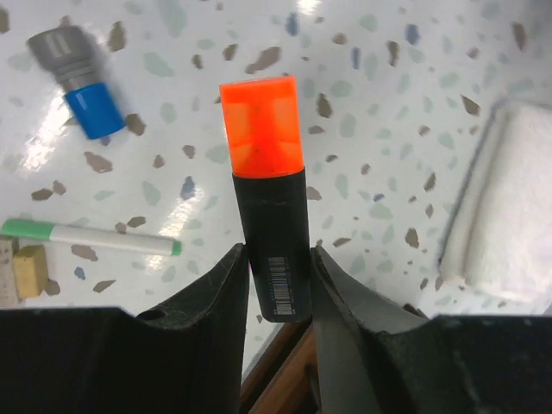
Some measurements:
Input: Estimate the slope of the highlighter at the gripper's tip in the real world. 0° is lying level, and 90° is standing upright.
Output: 4 deg
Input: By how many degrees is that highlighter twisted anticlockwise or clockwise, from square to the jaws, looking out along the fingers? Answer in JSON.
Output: {"direction": "anticlockwise", "degrees": 6}
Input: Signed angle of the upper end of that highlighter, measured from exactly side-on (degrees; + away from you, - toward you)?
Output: -25
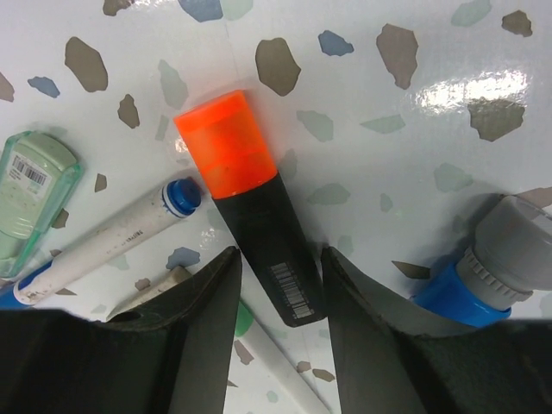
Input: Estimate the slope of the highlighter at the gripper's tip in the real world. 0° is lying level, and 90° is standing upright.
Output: 0 deg
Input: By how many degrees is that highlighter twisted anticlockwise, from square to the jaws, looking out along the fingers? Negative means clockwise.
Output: 22
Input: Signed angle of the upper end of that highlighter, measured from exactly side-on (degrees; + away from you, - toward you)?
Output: -27
